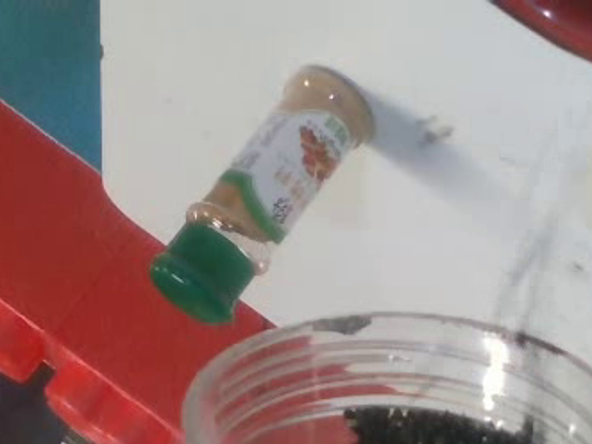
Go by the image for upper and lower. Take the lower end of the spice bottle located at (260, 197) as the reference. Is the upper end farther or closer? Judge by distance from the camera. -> farther
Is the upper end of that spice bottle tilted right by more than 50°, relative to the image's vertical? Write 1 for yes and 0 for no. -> 0
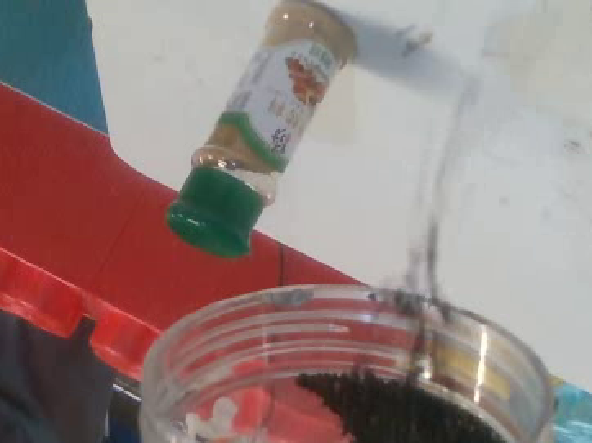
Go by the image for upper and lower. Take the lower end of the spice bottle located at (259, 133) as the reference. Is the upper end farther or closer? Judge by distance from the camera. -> farther
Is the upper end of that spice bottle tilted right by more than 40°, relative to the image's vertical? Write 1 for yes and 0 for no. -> 0
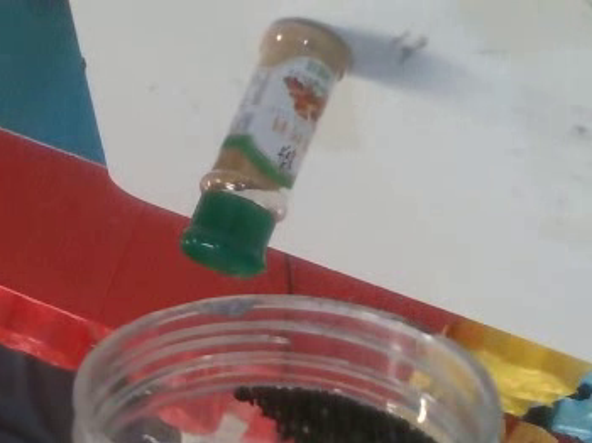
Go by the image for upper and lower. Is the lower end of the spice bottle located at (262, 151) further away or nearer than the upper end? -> nearer
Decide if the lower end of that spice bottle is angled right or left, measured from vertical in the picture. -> left
